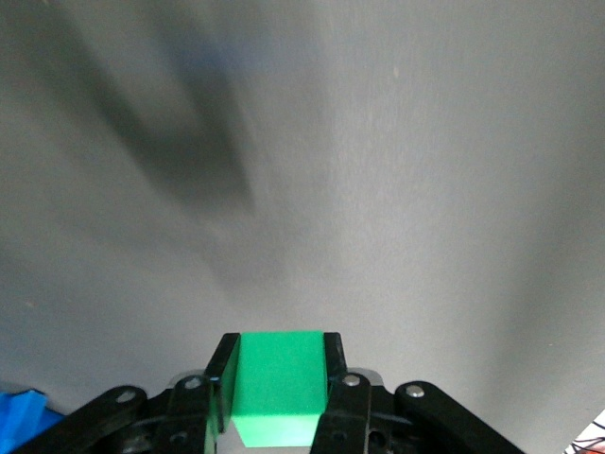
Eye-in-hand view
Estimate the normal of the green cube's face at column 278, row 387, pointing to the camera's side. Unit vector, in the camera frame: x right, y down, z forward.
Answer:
[0.01, -0.61, -0.80]
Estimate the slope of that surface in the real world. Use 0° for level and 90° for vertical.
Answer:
80 degrees.
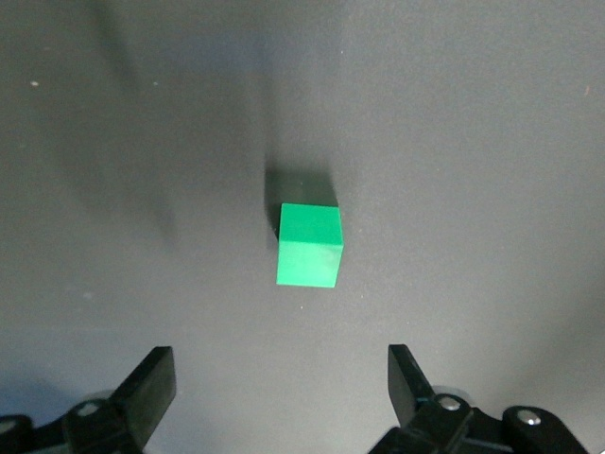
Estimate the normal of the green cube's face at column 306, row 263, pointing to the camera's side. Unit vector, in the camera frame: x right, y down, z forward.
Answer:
[-0.03, 0.62, -0.79]
